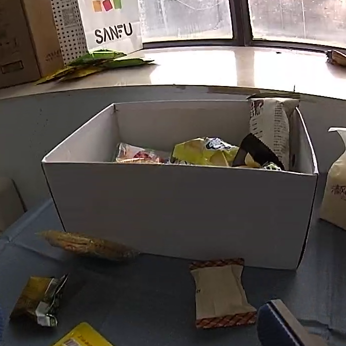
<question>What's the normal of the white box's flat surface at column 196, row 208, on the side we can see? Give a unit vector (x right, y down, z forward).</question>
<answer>(-0.25, 0.49, -0.83)</answer>
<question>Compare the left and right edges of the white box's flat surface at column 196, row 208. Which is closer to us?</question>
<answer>right</answer>
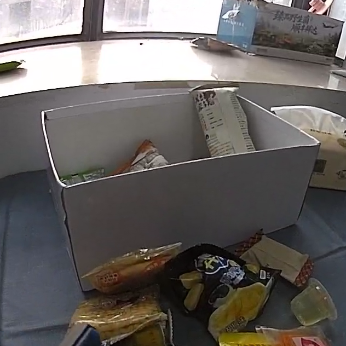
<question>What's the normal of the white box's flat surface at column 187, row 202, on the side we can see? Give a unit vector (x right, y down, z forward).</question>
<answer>(0.43, 0.45, -0.79)</answer>
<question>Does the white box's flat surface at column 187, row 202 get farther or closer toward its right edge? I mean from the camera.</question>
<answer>farther</answer>
